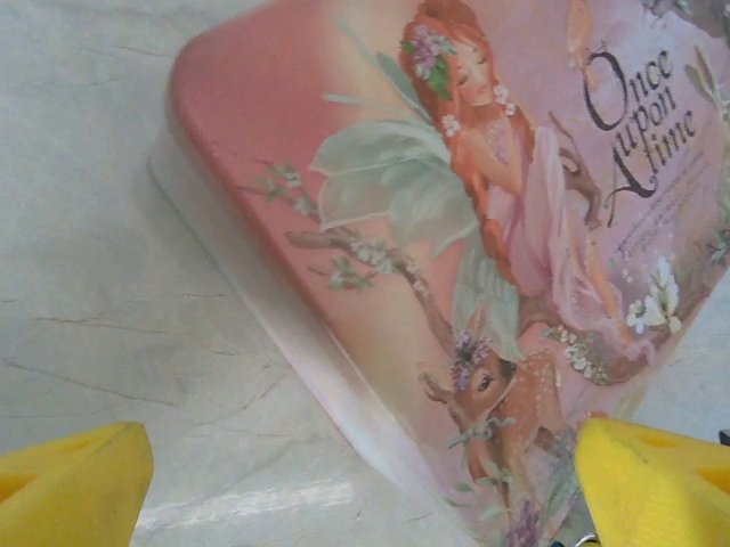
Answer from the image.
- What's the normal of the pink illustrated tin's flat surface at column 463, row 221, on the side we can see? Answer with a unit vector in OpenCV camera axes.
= (0.51, 0.03, -0.86)
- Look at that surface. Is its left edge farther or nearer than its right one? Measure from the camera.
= Nearer
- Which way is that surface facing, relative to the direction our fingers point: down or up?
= Up
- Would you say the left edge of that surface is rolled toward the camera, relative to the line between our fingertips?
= Yes
